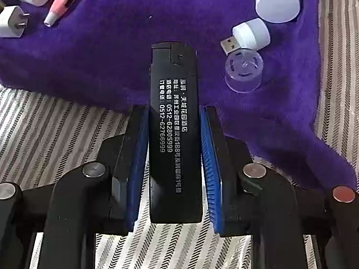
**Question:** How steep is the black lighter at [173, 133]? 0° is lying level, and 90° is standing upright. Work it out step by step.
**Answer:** Ends: upper [172, 42]; lower [176, 223]
Axis, lower to upper (right, down, forward): (-0.03, -0.99, 0.15)
Up: (-0.15, -0.31, -0.94)
Result: 10°.

